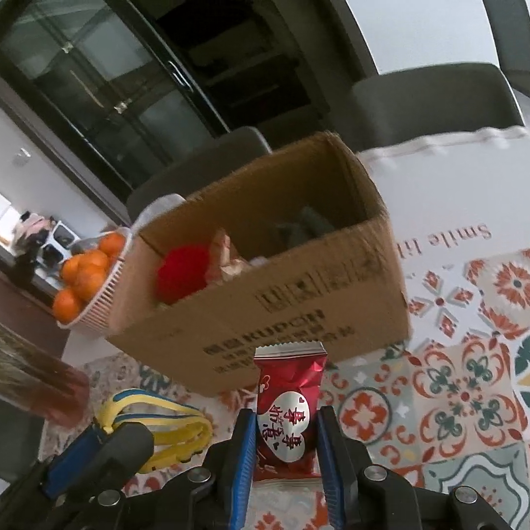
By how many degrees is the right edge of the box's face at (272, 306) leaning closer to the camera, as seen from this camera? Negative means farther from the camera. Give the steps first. Normal (right, down, forward): x=0.04, y=0.69, z=-0.72
Result: -6
